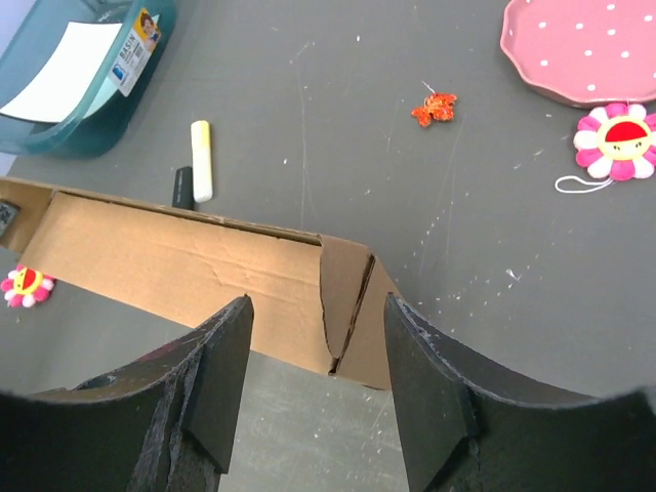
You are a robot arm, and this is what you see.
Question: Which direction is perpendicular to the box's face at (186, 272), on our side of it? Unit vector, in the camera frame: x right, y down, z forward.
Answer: x=-0.34, y=-0.34, z=-0.88

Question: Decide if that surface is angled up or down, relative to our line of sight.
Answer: up

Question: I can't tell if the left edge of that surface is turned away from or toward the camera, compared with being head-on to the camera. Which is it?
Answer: away

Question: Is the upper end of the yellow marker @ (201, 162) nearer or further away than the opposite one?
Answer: further away

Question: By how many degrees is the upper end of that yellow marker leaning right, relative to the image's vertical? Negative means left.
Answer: -2

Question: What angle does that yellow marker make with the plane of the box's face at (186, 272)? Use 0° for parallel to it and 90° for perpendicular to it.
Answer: 2 deg

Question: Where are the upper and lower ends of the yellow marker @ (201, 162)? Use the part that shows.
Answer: (200, 120) and (203, 202)

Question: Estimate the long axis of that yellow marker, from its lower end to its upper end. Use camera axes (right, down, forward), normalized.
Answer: x=-0.15, y=-0.92, z=0.37

